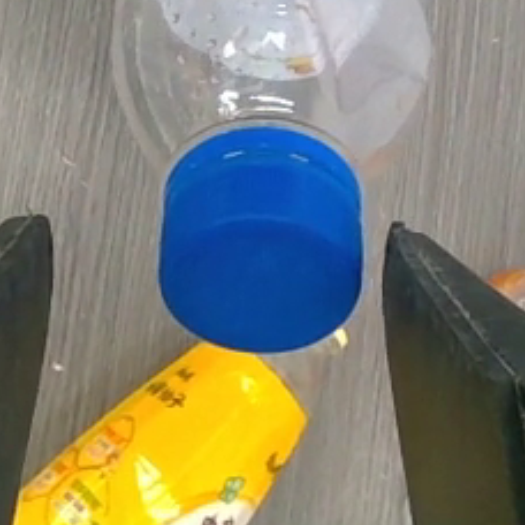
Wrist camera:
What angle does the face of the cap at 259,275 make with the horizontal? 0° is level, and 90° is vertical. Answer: 38 degrees
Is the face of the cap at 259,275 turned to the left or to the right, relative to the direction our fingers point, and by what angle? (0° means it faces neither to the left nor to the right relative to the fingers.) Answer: 2 degrees right
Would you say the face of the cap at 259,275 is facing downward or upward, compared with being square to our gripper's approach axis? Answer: up
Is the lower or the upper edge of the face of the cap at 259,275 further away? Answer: lower
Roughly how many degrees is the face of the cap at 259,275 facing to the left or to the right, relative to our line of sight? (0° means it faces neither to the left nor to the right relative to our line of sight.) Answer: 4 degrees right
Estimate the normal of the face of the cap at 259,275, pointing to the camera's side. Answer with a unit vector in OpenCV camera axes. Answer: (0.05, 0.60, -0.80)
